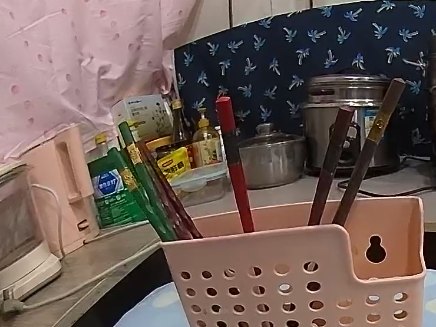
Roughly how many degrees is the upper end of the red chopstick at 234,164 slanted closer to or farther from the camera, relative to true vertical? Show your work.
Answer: Ends: upper 222,96; lower 249,232
Axis, lower to upper (right, down, forward): [-0.23, -0.90, -0.36]
Up: [-0.21, -0.97, -0.10]
Result: 16° closer
